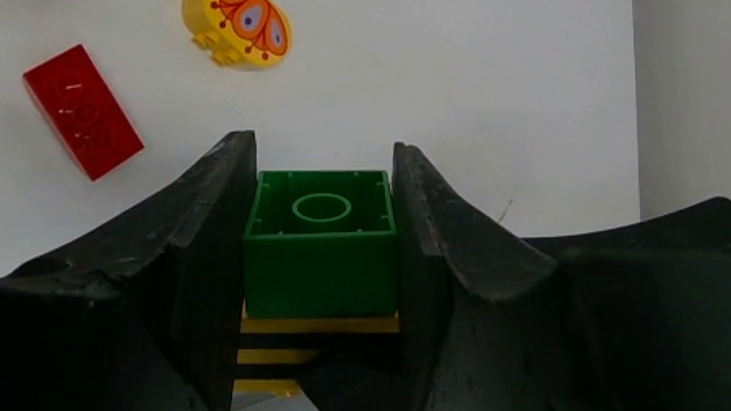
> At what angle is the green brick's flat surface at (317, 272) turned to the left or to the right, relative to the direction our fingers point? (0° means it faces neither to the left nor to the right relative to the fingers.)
4 deg to the right.
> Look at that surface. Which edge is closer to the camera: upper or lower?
The upper edge.
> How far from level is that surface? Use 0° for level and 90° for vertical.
37 deg.
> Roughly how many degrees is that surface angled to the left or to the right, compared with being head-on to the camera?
1 deg to the right.
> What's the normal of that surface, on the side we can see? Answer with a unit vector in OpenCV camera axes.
x=0.08, y=0.41, z=-0.91
